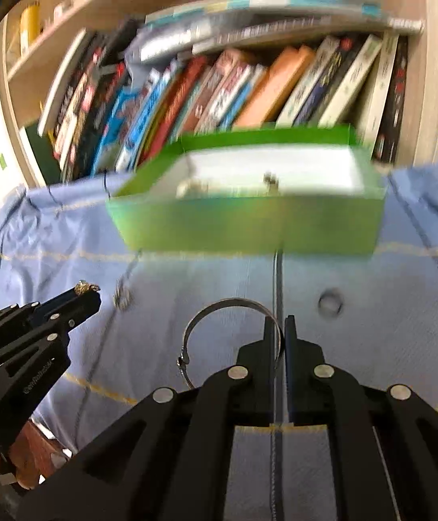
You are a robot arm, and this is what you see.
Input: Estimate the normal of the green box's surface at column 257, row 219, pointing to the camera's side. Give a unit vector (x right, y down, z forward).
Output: [-0.26, 0.73, -0.64]
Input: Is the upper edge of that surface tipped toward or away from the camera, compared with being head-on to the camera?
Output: Toward.
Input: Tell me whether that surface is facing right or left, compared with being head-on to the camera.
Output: Left.
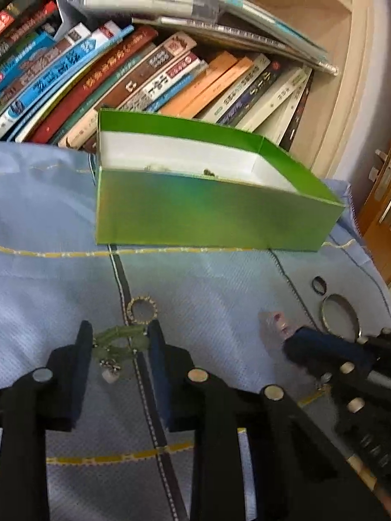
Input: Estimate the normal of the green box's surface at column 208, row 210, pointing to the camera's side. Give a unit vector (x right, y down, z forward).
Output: [0.27, 0.73, -0.62]
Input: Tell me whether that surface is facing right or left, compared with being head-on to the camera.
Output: Right.
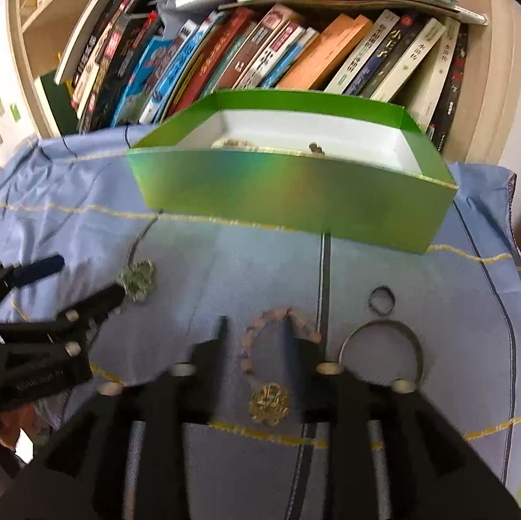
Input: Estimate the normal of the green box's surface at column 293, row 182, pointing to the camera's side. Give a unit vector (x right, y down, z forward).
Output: [-0.28, 0.77, -0.57]
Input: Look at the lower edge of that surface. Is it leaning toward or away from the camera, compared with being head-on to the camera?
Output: Away.
